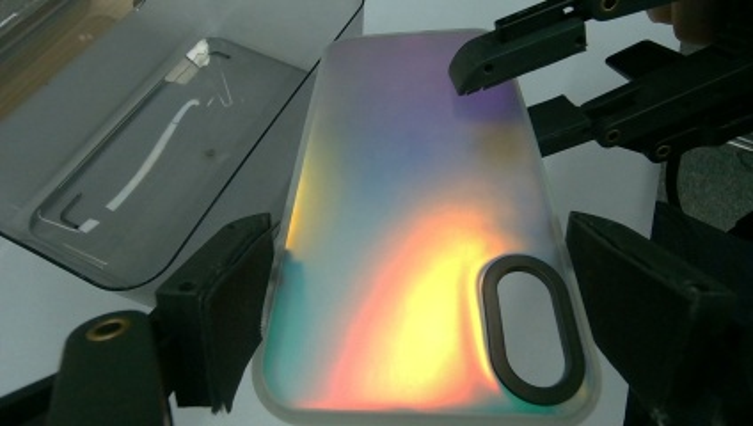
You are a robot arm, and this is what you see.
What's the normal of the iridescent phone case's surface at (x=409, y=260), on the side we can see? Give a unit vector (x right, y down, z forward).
(-0.05, -0.51, -0.86)
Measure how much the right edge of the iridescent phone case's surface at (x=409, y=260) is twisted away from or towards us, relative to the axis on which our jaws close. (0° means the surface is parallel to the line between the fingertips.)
3° towards us
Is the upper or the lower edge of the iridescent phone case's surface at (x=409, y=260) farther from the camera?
the upper edge
